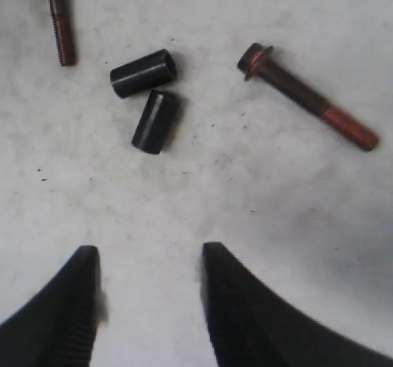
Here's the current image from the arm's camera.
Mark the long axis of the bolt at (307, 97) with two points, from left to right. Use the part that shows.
(244, 53) and (376, 146)
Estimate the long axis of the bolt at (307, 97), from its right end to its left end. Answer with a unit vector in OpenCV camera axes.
[-0.79, -0.61, -0.04]
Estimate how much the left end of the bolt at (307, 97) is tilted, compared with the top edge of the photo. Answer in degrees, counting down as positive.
-35
